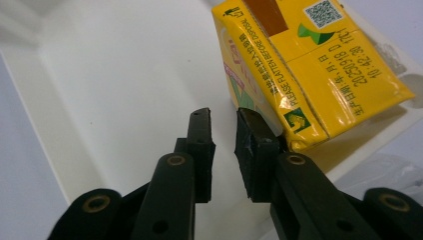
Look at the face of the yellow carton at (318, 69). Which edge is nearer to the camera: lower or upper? the lower edge
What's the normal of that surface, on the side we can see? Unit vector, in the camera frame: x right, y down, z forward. [-0.11, -0.19, -0.98]
